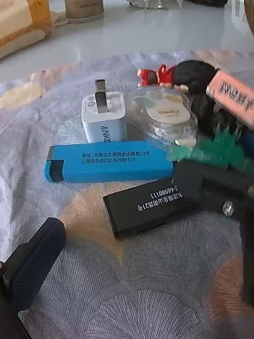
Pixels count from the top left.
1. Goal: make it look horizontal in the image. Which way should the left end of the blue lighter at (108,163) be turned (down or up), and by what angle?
Turn it 2 deg up
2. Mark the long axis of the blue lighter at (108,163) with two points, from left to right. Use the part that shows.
(43,164) and (172,161)
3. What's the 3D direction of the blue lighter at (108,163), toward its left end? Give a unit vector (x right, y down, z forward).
(-1.00, 0.03, 0.03)
